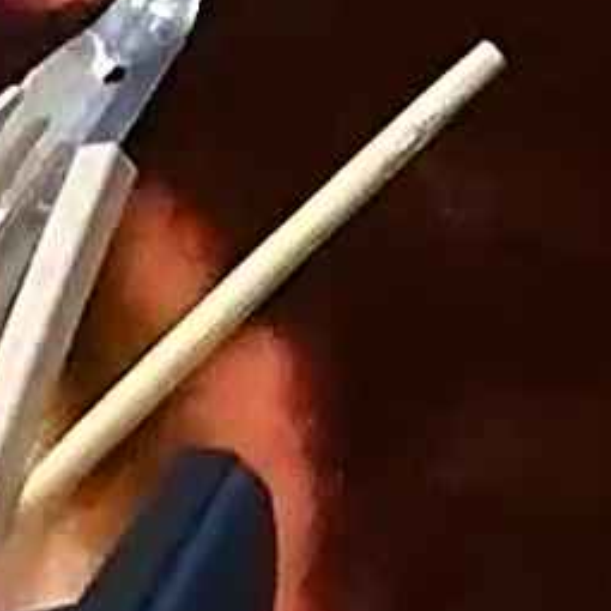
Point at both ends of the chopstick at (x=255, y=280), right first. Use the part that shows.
(x=498, y=50) and (x=17, y=513)

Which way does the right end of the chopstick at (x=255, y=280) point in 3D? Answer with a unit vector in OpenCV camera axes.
x=0.72, y=-0.69, z=0.09

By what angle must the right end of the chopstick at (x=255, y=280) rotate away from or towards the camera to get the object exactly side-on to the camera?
Turn it 5° towards the camera

